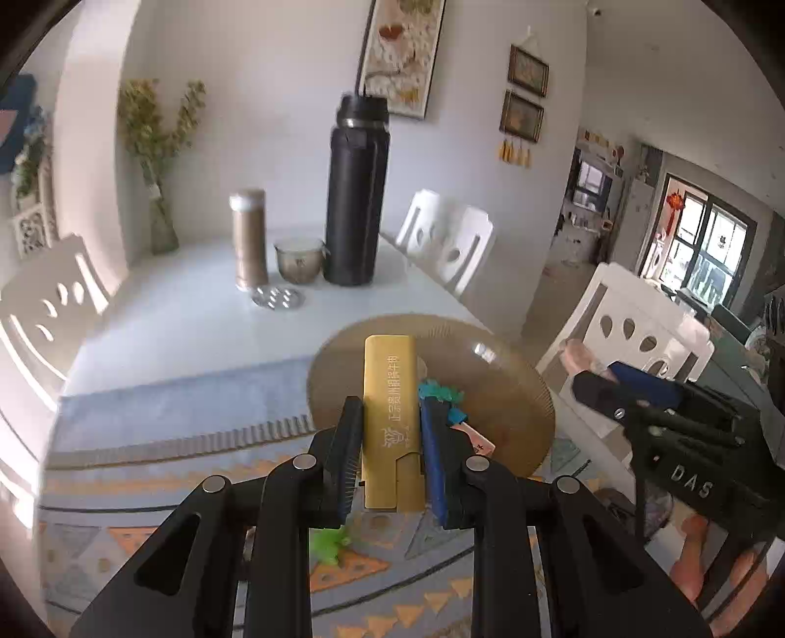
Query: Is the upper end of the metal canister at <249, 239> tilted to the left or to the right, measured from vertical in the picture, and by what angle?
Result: to the left by 3°
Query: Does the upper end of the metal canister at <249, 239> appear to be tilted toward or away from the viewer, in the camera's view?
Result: toward the viewer
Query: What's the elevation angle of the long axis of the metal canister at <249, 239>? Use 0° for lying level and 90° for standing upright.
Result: 89°
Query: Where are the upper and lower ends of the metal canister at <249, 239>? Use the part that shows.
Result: <247, 189> and <253, 288>
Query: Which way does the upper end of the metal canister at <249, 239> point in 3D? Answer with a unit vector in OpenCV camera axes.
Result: (0.12, -0.84, -0.53)
